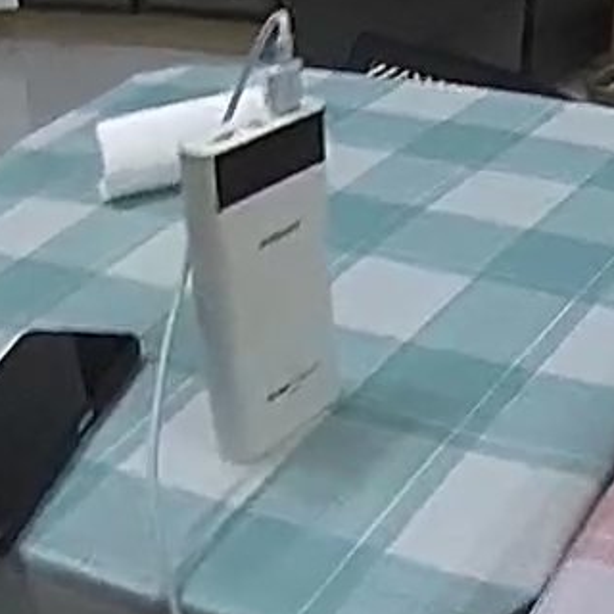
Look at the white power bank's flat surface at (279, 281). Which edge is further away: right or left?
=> right
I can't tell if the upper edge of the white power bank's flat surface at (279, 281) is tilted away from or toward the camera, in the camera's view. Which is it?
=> toward
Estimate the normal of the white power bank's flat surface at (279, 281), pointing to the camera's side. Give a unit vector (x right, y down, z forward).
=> x=0.70, y=0.26, z=-0.66
